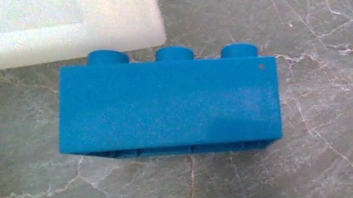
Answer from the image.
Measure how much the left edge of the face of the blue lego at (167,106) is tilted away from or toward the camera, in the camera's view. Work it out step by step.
Normal (right, down, forward): x=-0.17, y=-0.22, z=-0.96
Result: 11° away from the camera
